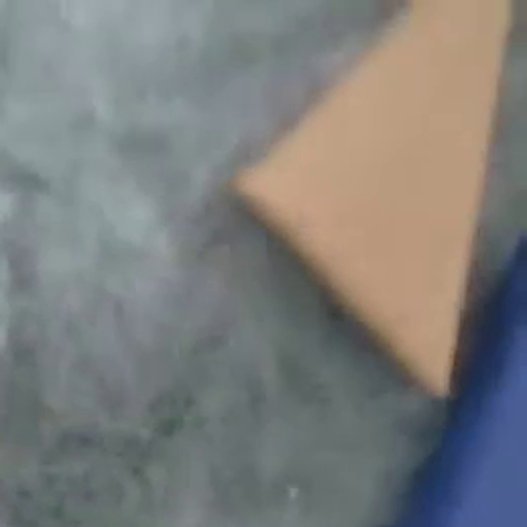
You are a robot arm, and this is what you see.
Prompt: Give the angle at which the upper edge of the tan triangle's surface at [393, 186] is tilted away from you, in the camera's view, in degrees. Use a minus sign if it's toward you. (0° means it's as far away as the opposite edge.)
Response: -3

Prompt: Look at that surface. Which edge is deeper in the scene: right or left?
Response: the right edge

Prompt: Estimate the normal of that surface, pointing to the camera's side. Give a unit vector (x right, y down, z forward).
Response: [0.27, 0.10, -0.96]

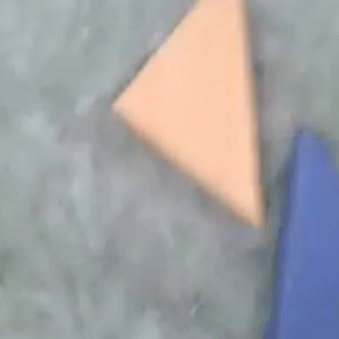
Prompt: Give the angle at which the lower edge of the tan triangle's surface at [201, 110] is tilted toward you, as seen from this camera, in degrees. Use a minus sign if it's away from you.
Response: 18

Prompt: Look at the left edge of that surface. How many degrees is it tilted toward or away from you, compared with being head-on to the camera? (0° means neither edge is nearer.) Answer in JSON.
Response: {"direction": "toward", "degrees": 5}

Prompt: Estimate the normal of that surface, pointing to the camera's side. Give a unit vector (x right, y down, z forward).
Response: [0.05, -0.24, -0.97]

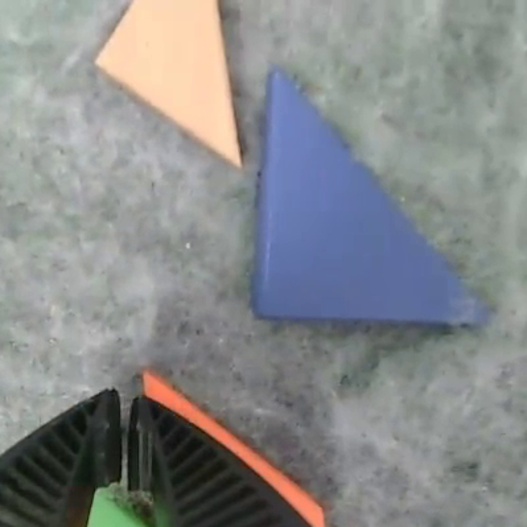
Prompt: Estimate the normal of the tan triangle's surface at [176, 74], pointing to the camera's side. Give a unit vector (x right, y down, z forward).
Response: [0.10, 0.08, -0.99]

